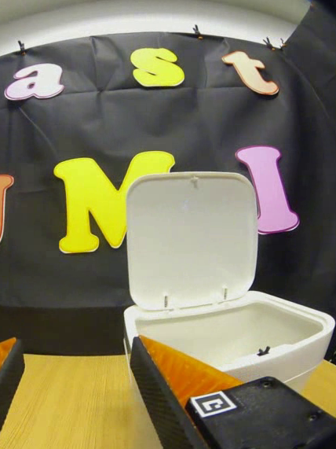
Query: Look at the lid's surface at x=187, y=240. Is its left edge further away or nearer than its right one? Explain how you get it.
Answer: Normal (right, down, forward): (0.26, -0.01, -0.97)
Result: nearer
